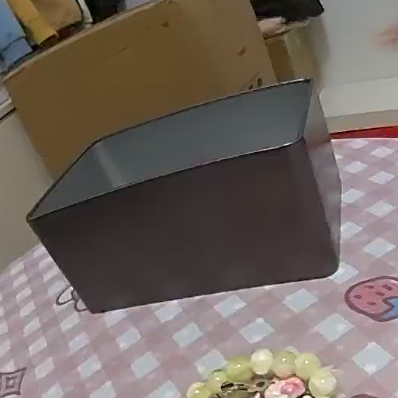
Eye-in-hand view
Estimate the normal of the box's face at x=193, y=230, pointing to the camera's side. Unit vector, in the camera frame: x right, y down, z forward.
x=-0.23, y=0.53, z=-0.82
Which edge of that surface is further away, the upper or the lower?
the lower edge
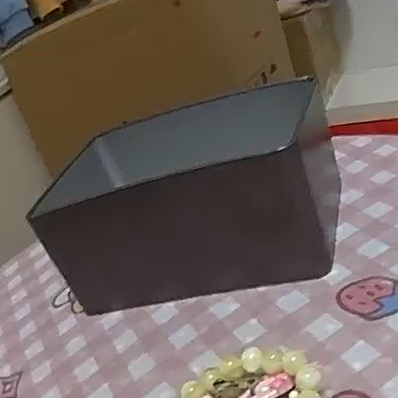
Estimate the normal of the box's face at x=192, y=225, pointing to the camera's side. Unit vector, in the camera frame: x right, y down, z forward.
x=-0.24, y=0.53, z=-0.81
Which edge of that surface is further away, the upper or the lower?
the lower edge
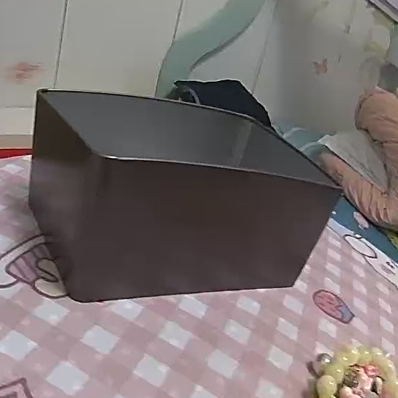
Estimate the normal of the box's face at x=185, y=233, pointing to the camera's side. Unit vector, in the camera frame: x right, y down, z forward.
x=0.48, y=0.52, z=-0.71
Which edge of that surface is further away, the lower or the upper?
the lower edge
